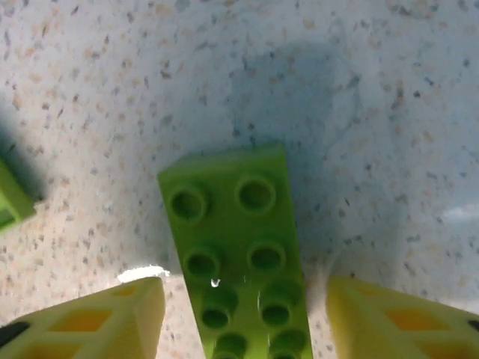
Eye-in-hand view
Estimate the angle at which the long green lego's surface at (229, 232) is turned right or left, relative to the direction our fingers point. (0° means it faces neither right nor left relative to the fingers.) 5 degrees left.
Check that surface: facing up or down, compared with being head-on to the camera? Down.
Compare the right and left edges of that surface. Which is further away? Left.
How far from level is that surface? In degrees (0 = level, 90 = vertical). 3 degrees.
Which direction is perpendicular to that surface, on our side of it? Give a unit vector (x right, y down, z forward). (-0.09, 0.31, -0.94)
